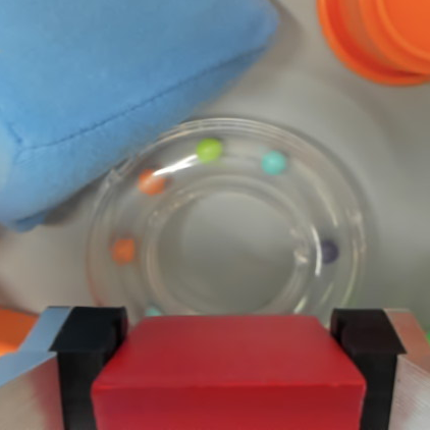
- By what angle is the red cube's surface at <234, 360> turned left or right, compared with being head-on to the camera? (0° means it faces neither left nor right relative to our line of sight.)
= 0°
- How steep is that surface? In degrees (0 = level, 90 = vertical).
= 81°
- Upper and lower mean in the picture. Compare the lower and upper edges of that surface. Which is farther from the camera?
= upper
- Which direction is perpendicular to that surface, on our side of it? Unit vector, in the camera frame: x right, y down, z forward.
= (-0.01, -0.98, -0.18)
